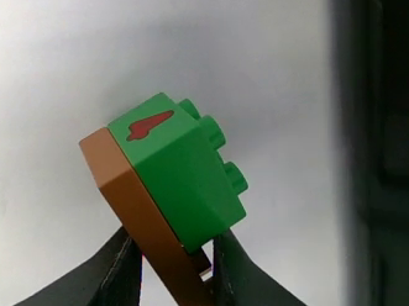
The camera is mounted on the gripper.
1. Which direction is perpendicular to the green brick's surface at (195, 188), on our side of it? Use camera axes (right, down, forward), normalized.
(0.39, 0.31, -0.87)
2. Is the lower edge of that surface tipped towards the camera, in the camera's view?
nope
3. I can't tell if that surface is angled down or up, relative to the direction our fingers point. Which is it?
up
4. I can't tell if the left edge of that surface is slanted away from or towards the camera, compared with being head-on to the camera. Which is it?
towards the camera
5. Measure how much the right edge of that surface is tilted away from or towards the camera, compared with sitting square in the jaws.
away from the camera by 23°
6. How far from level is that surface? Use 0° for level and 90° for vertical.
6°
